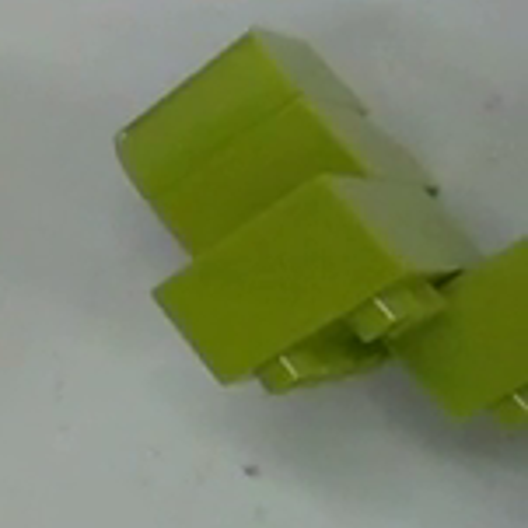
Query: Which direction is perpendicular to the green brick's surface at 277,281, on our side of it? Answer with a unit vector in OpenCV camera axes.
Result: (-0.33, -0.04, -0.94)
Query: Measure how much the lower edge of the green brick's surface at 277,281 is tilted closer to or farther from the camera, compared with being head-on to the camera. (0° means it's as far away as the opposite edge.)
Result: 2 deg closer
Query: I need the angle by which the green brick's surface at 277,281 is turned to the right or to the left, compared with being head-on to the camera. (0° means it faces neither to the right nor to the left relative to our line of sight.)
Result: 19 deg left
